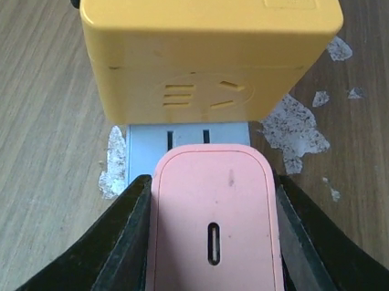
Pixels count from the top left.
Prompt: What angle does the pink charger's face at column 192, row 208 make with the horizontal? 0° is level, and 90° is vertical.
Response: 4°.

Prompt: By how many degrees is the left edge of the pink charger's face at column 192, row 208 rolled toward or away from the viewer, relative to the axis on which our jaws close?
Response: Toward the viewer by 1°.

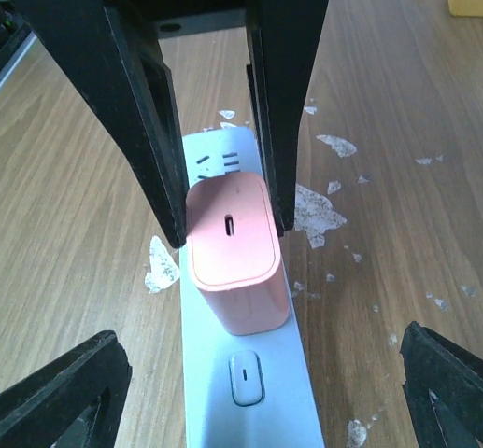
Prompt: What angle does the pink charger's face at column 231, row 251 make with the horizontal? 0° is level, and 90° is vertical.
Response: 5°.

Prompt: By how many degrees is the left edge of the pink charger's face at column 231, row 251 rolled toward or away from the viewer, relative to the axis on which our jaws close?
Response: Away from the viewer by 7°.

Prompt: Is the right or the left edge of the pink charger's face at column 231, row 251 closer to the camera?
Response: The right edge.

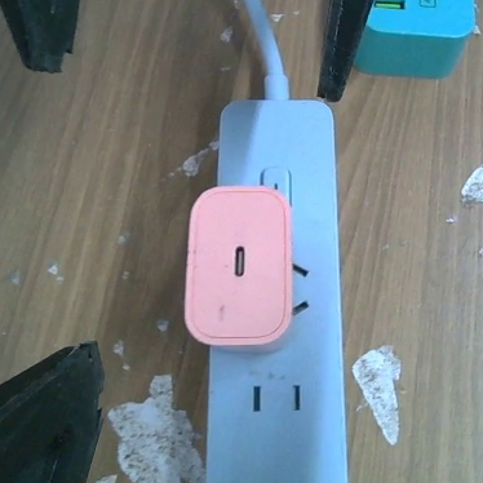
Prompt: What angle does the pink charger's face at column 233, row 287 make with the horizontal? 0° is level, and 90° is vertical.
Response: 1°.

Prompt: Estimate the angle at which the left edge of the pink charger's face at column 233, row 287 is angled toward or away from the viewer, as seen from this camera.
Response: Away from the viewer by 7°.

